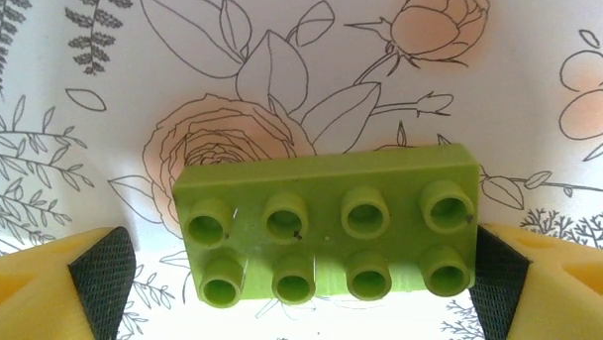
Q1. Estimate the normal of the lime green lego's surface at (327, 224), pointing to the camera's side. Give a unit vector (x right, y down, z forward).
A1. x=-0.01, y=0.48, z=-0.88

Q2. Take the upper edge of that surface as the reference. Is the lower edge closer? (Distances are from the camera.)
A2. No.

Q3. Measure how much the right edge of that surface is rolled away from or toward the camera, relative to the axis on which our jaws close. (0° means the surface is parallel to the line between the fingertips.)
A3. Toward by 2°.

